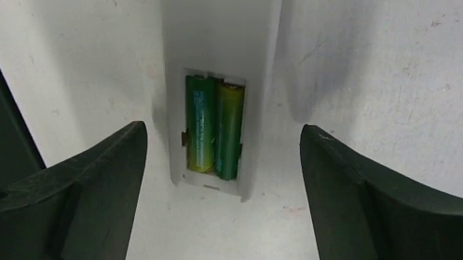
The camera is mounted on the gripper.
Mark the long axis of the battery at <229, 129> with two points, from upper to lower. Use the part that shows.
<231, 81> and <226, 179>
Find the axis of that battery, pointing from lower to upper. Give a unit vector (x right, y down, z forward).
(0.05, -0.77, -0.64)
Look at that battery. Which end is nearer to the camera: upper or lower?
Upper.
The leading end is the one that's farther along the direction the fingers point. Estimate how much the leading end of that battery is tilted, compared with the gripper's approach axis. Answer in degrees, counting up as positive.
73
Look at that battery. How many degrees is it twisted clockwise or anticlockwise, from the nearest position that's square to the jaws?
Clockwise by 2°.
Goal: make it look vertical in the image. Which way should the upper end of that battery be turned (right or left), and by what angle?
Turn it left by 3°.
